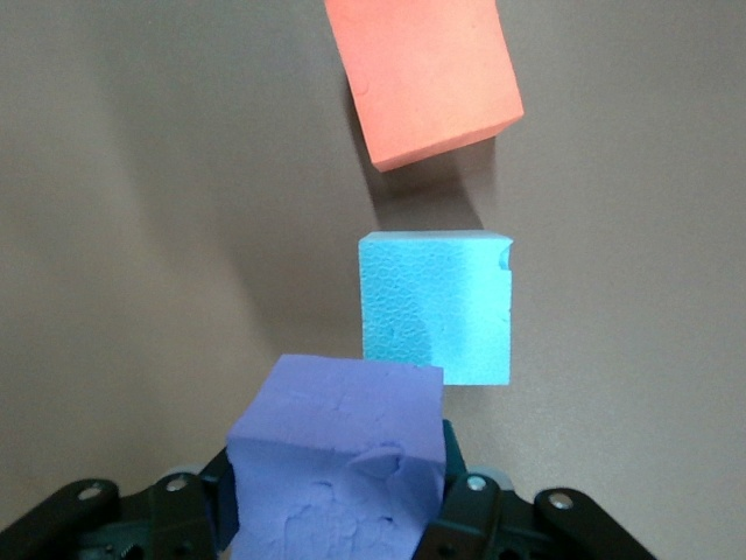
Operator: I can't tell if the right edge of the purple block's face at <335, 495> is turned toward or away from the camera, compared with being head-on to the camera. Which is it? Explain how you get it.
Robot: Normal (right, down, forward): [-0.12, 0.17, -0.98]
Result: toward the camera
